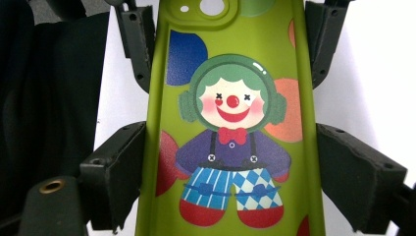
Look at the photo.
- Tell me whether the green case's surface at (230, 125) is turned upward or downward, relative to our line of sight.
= Up
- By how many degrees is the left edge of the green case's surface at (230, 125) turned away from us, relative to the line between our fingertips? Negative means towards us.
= 0
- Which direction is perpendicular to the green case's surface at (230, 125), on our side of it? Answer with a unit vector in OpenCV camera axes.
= x=0.01, y=-0.27, z=-0.96
